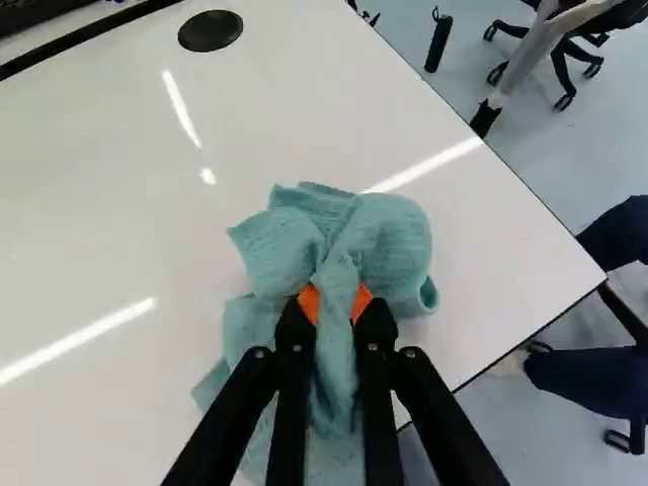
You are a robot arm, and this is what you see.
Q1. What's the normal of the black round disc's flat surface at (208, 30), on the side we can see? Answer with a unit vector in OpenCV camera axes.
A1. x=-0.05, y=-0.34, z=-0.94

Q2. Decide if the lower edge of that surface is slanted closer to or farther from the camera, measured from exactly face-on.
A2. Closer to the camera

